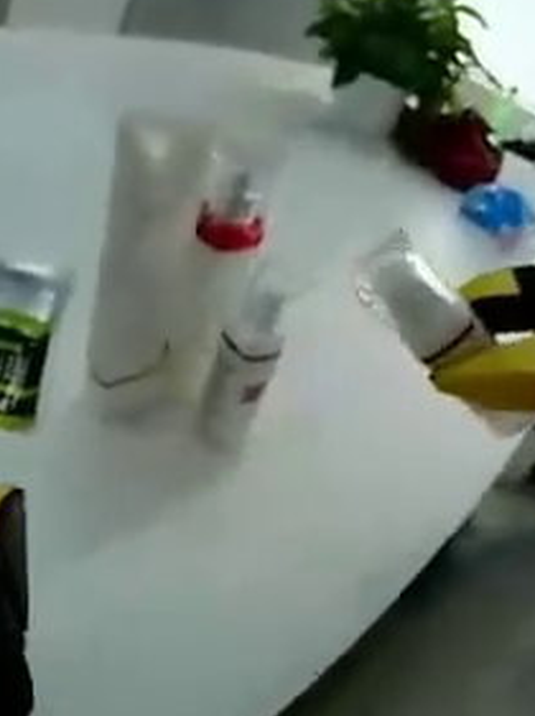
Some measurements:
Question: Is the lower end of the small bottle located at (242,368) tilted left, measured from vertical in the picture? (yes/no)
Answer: Yes

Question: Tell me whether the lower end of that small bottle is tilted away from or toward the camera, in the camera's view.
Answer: Away from the camera

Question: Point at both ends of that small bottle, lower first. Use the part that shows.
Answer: (216,447) and (268,290)

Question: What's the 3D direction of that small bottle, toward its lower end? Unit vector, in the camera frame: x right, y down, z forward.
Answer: (-0.27, 0.75, 0.60)

